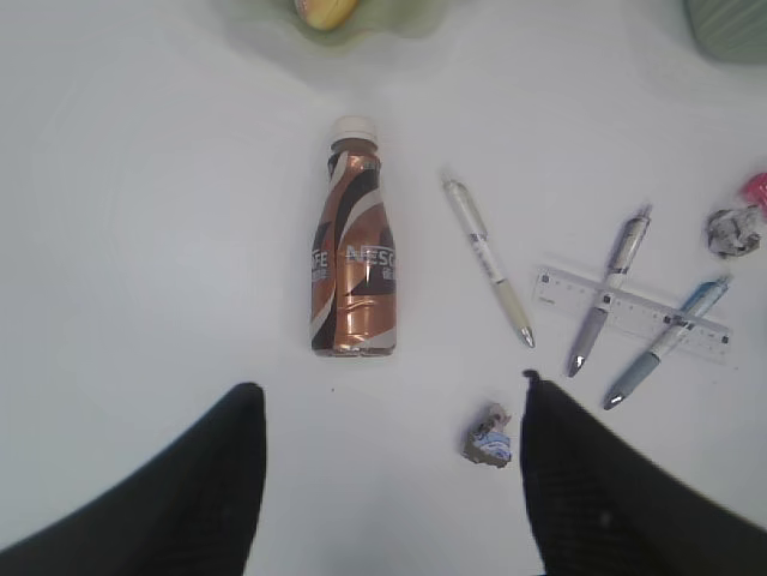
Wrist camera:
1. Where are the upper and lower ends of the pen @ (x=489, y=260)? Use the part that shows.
(x=448, y=175) and (x=532, y=348)
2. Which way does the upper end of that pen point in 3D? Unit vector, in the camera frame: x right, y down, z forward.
[-0.43, -0.90, 0.02]
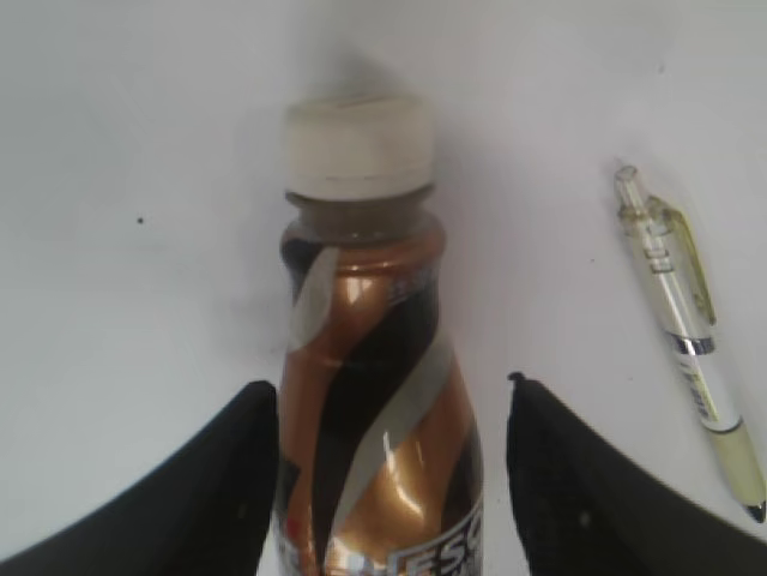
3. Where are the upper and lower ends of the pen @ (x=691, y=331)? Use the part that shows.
(x=633, y=163) and (x=755, y=523)
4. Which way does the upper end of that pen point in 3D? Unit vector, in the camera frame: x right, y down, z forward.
[-0.46, -0.79, -0.41]
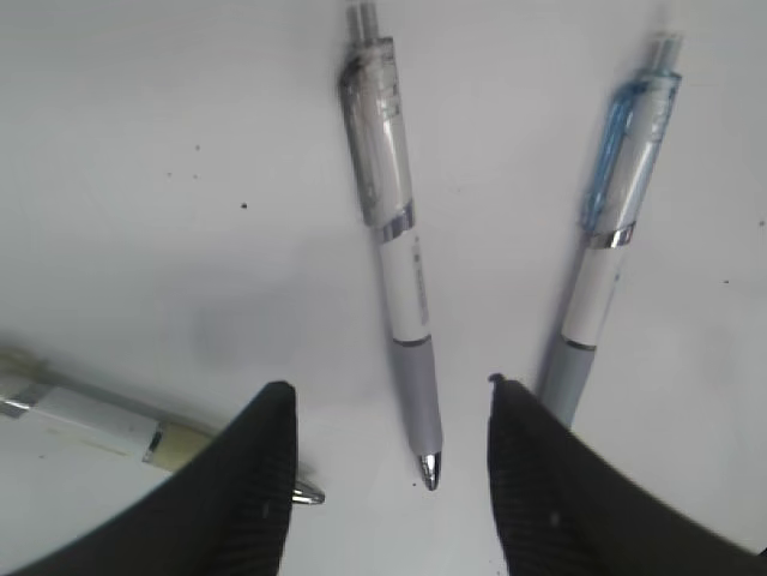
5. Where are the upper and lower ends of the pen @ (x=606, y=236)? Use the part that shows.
(x=663, y=32) and (x=556, y=421)
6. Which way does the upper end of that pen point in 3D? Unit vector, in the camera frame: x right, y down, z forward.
[0.18, -0.95, -0.26]
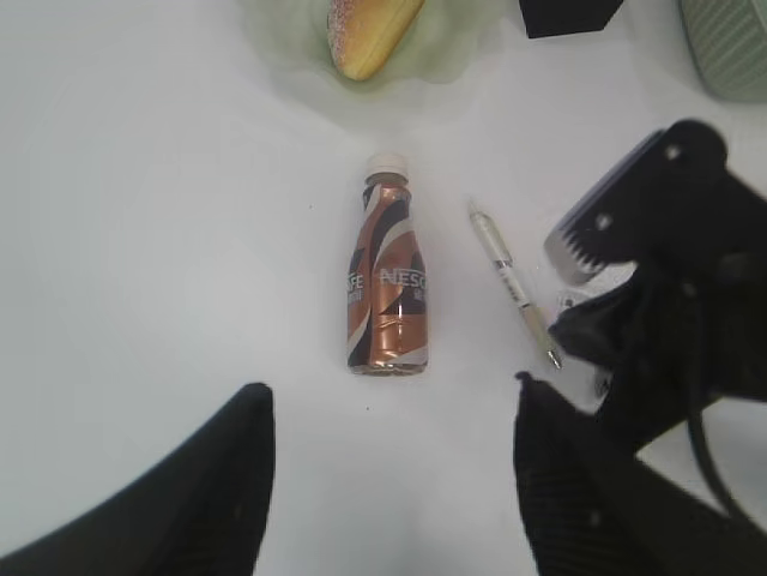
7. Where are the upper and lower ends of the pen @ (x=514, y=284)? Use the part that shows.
(x=470, y=203) and (x=560, y=369)
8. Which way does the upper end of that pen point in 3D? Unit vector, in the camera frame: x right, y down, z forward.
[-0.44, -0.89, 0.13]
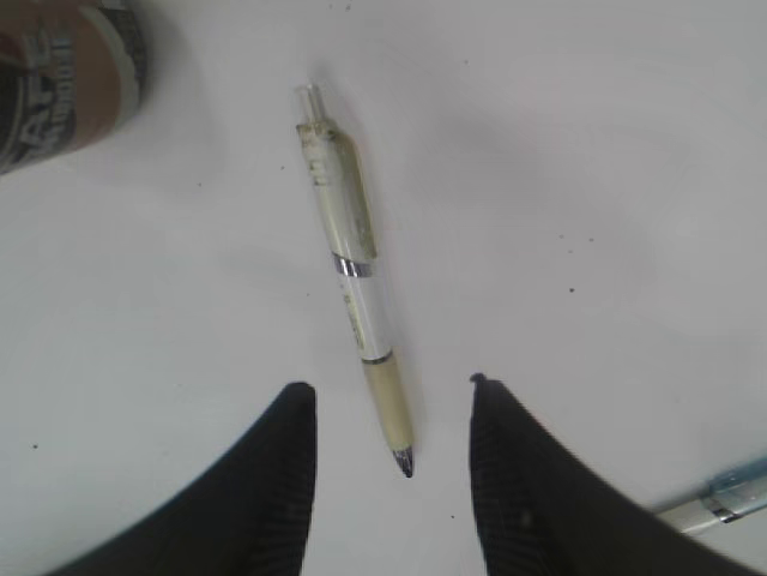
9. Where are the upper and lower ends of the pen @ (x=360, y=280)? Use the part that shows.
(x=311, y=84) and (x=408, y=477)
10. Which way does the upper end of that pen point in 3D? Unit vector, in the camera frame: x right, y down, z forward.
[-0.22, -0.91, -0.35]
